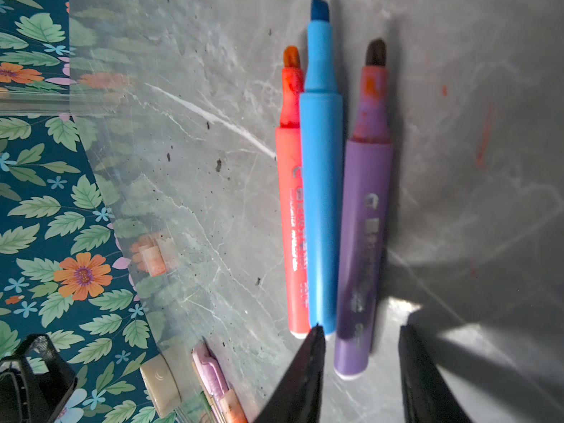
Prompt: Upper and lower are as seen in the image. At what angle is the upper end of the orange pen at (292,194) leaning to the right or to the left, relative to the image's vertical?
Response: To the left by 2°.

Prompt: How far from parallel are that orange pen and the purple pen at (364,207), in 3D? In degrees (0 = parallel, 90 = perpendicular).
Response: 4°.

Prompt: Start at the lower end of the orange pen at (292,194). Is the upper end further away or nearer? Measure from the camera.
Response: Nearer.

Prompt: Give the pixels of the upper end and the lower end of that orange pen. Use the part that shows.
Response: (287,45) and (298,338)

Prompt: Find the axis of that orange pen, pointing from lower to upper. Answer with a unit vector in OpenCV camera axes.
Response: (-0.06, -0.95, -0.32)

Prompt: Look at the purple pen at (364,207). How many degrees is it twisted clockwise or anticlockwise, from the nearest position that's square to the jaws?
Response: Clockwise by 4°.

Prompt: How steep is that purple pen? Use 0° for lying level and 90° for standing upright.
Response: 1°.

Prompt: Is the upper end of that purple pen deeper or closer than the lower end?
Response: Closer.

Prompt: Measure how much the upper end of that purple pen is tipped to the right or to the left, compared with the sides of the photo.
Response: To the right by 5°.

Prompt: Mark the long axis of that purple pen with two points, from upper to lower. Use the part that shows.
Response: (379,39) and (350,380)

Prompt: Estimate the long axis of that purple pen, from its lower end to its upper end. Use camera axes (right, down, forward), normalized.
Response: (-0.04, -0.92, -0.38)

